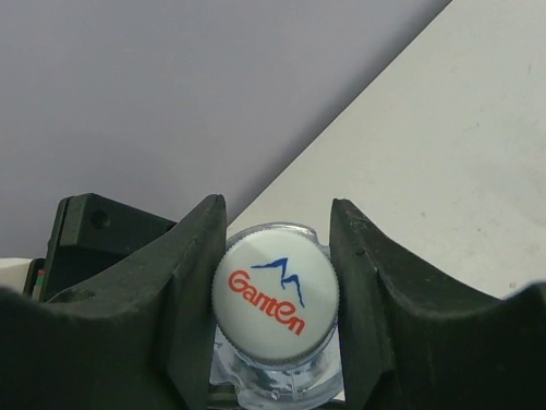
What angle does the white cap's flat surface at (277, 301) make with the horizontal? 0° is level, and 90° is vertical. 27°
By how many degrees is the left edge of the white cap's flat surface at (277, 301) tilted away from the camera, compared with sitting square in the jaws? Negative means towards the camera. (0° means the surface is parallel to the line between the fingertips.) 1
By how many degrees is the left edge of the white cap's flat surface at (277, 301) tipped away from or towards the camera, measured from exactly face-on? 2° away from the camera
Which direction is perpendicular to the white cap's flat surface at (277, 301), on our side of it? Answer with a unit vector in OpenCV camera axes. x=-0.04, y=-0.26, z=-0.96
